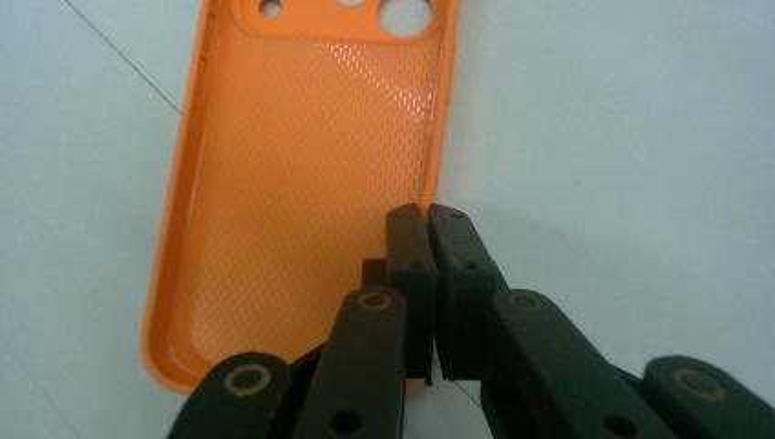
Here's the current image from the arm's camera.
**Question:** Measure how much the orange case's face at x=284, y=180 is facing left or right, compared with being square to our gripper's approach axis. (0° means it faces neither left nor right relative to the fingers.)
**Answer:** 7 degrees left

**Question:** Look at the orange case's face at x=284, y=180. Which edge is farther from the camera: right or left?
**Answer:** The left edge

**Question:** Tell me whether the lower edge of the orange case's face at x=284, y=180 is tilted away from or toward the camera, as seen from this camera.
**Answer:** Toward the camera

